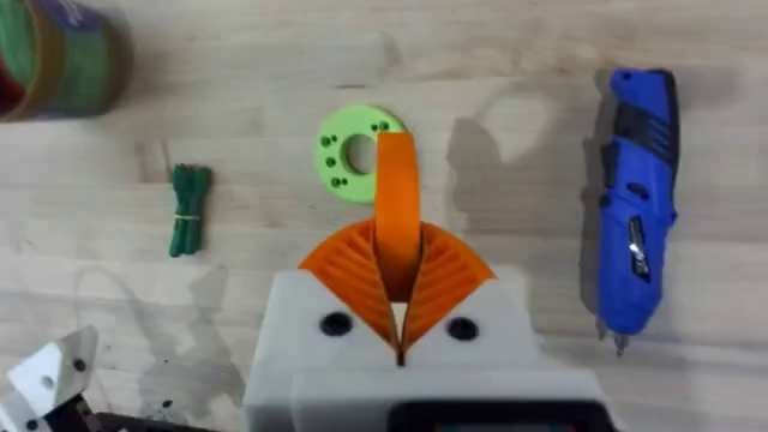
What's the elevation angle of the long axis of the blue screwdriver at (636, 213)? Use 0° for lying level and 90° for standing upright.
3 deg
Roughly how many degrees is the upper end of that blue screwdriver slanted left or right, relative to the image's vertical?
right by 7 deg
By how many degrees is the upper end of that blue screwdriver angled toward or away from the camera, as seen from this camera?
toward the camera by 4 deg
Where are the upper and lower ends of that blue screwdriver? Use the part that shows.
(653, 66) and (620, 357)
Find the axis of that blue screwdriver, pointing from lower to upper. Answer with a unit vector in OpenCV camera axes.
[0.06, -0.99, -0.11]
